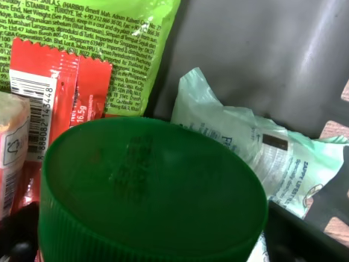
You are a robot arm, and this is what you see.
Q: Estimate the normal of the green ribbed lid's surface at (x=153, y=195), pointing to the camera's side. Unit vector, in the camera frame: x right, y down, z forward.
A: (0.25, -0.84, -0.48)
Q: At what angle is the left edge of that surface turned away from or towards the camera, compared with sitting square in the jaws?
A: 12° towards the camera.
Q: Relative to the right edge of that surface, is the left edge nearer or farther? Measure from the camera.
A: Nearer.
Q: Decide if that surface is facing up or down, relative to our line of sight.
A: Up.
